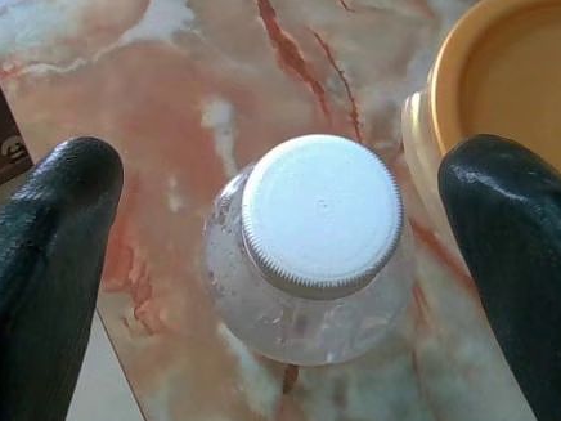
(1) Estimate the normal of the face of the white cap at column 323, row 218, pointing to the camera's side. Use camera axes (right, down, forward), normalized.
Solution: x=0.05, y=-0.34, z=-0.94
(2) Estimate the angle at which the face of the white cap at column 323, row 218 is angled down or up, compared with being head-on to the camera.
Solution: Up by 20°.
